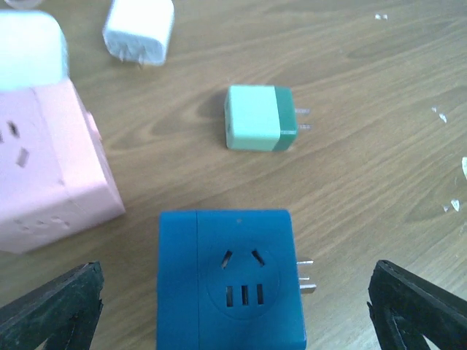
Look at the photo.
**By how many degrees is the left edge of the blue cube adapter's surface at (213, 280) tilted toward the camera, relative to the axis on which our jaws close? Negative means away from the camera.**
11

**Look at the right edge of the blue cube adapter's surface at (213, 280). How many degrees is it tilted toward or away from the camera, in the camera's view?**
7 degrees away from the camera.

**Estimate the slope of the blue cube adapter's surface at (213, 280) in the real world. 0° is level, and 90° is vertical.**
1 degree.

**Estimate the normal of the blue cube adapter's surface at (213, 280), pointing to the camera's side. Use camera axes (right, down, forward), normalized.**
x=0.19, y=-0.38, z=-0.90

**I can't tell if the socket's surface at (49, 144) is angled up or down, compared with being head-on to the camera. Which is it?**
Up.

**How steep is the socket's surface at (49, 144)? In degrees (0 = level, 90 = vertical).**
3 degrees.

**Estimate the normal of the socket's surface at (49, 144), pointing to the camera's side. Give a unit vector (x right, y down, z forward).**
x=0.24, y=-0.35, z=-0.91

